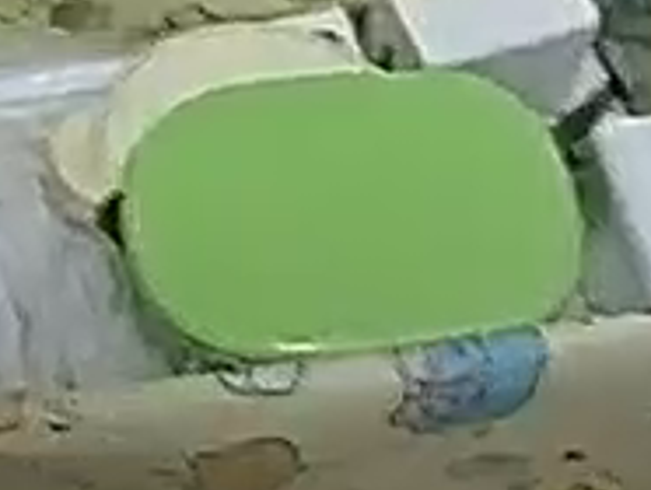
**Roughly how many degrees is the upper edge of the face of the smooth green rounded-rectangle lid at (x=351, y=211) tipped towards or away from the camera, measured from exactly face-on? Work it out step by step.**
Normal (right, down, forward): (0.08, -0.60, -0.80)
Result: 38 deg away from the camera

